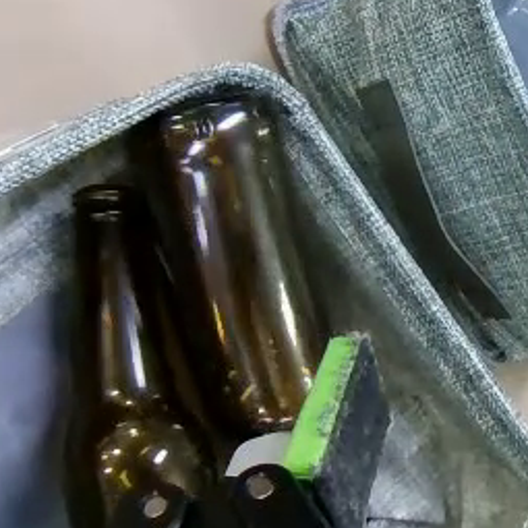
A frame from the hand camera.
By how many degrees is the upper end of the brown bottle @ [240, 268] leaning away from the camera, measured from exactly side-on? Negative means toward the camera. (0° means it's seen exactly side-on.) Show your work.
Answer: Ends: upper [220, 100]; lower [271, 433]
Axis, lower to upper (right, down, forward): (-0.15, -0.99, 0.05)
Result: 3
